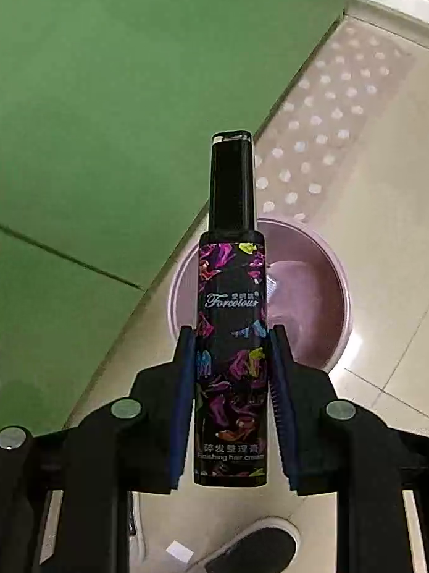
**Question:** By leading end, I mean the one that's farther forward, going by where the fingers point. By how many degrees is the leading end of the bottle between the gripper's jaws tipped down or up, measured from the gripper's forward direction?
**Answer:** up by 50°

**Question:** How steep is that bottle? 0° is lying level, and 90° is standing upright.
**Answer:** 9°

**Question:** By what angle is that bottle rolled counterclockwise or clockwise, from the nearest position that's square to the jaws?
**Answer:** counterclockwise by 1°

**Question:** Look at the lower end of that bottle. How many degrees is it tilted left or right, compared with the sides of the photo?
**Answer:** right by 1°

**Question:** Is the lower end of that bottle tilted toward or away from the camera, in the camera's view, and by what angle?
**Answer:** toward by 19°

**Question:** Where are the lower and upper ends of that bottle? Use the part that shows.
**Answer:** 234,486 and 228,131

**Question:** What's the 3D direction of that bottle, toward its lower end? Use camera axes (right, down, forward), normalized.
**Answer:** [0.00, 0.95, -0.32]

